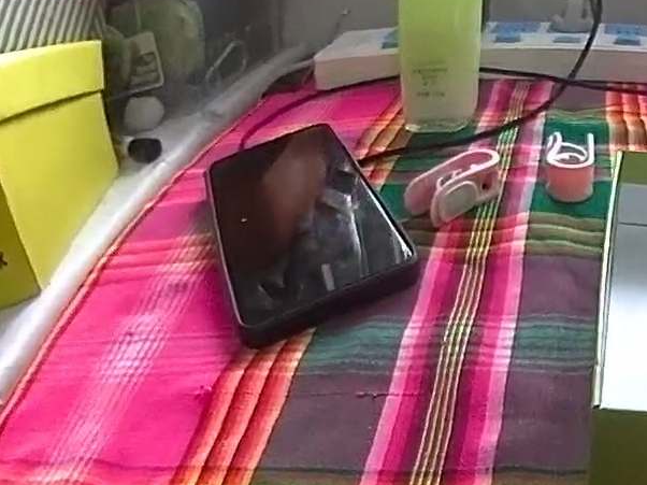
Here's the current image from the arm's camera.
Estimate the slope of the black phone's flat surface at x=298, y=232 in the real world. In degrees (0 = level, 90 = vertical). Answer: 3 degrees
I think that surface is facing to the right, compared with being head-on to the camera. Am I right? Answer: No
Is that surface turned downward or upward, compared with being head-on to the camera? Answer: Up
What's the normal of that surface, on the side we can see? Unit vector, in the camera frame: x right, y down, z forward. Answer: [-0.22, -0.81, -0.54]
